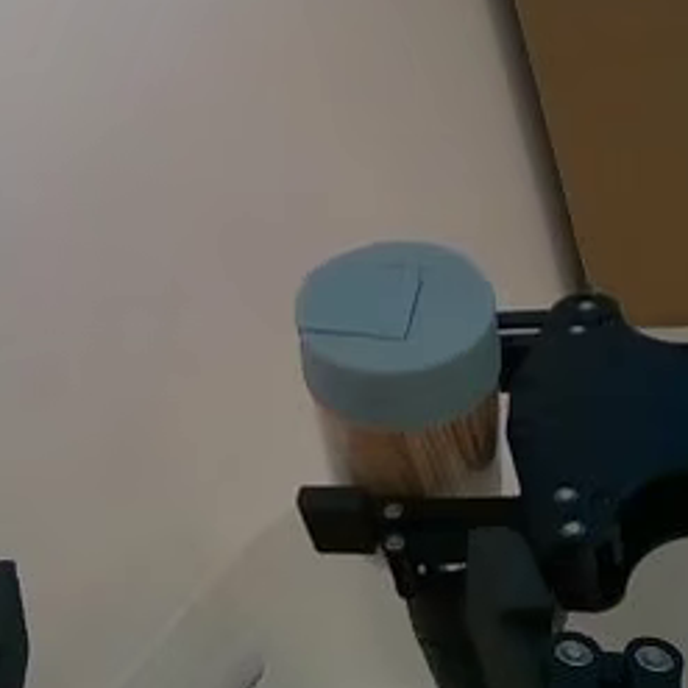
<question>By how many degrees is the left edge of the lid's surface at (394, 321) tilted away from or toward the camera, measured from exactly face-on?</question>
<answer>away by 2 degrees</answer>
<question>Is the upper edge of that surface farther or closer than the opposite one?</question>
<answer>farther</answer>
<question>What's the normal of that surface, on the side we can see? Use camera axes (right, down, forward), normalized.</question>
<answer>(-0.05, -0.69, -0.72)</answer>
